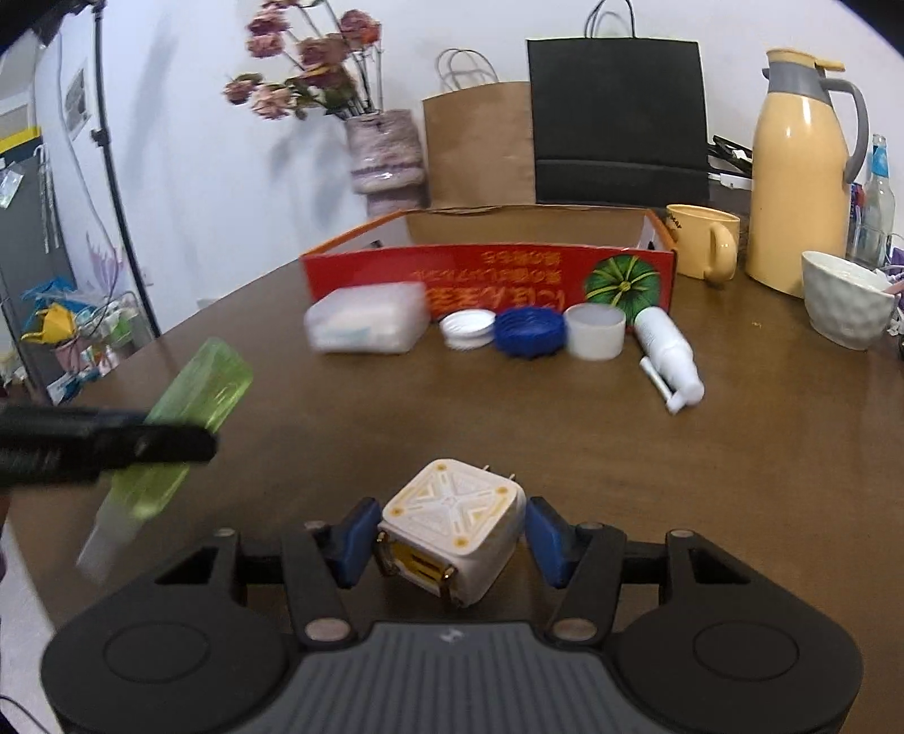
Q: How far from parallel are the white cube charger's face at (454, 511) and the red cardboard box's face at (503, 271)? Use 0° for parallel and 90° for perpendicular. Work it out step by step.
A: Normal (right, down, forward): (-0.12, -0.88, -0.46)
Other normal: (-0.32, 0.52, -0.79)
Result: 87°.
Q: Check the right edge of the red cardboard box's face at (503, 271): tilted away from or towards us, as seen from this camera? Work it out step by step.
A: Normal (right, down, forward): (-0.32, 0.52, -0.79)
Result: Towards.
